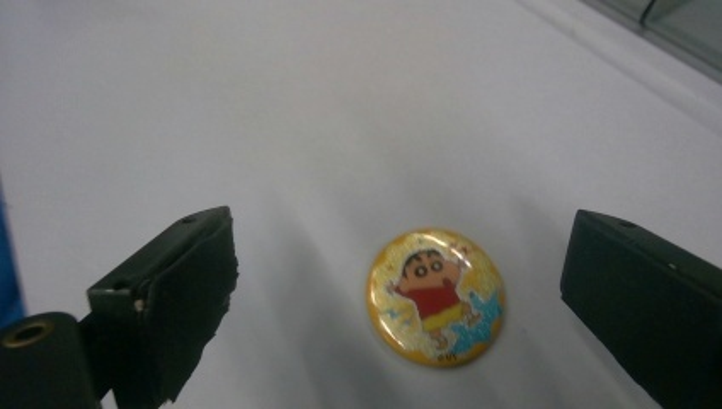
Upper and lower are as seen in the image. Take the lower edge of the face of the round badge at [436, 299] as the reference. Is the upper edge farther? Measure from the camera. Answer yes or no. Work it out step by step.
Normal (right, down, forward): (-0.08, -0.43, -0.90)
Result: Yes

